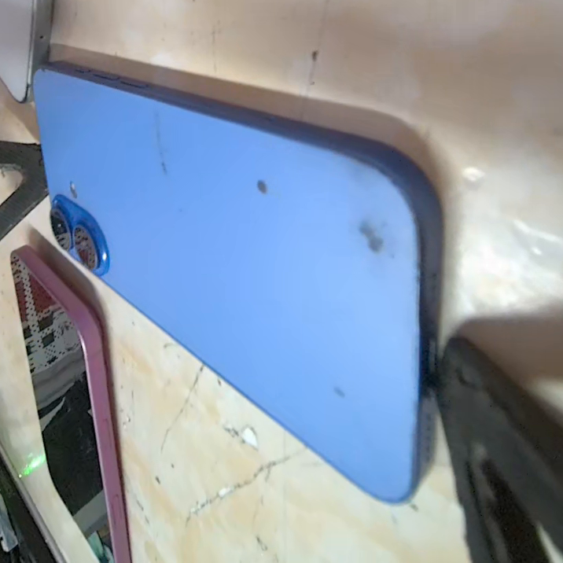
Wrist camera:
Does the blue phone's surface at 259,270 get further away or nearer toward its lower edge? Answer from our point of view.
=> Further away.
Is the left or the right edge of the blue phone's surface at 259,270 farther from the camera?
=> Left.
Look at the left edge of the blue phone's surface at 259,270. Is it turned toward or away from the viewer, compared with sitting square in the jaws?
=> Away.
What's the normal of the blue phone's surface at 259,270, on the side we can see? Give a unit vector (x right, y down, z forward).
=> x=-0.64, y=0.44, z=-0.63
